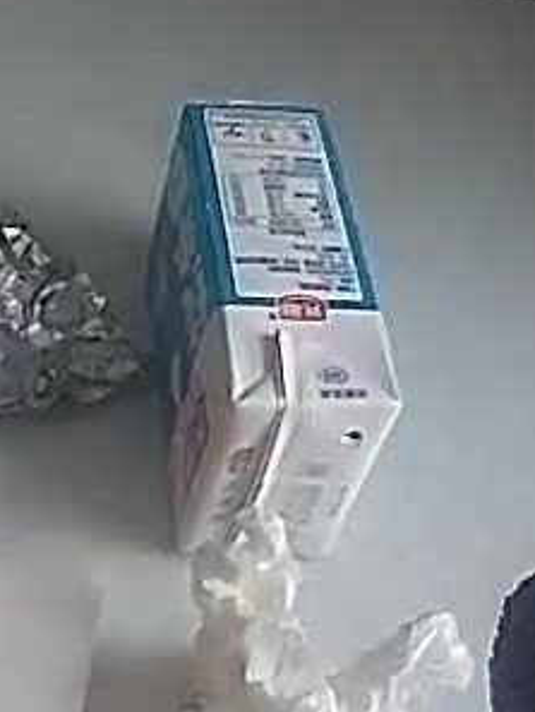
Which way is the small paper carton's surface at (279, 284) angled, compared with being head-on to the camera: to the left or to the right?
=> Right
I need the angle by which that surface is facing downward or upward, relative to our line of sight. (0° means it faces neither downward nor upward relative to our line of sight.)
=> 44 degrees up
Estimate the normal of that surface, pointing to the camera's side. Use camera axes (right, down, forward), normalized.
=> (0.21, -0.64, -0.74)
